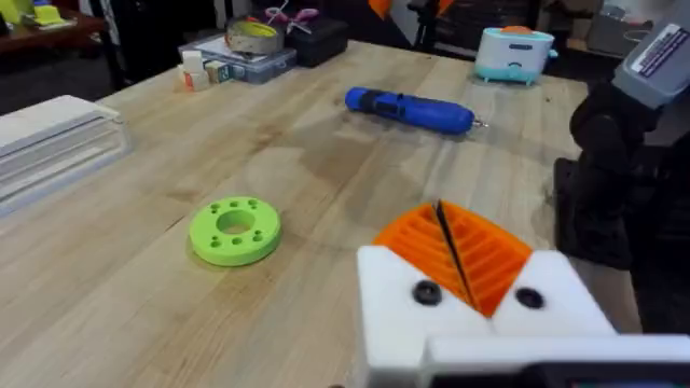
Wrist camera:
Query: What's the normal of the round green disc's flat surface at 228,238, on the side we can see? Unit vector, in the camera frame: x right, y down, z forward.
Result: (0.07, -0.78, -0.62)
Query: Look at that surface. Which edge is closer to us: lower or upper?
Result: lower
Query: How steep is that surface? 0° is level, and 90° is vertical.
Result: 2°
